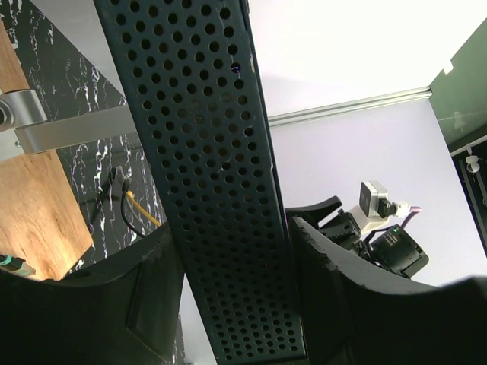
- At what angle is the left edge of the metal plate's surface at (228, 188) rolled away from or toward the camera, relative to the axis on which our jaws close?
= 1 deg away from the camera.
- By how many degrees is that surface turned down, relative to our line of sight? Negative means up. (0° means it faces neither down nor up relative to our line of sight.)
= 23
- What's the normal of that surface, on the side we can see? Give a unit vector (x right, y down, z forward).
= x=-0.02, y=0.37, z=-0.93
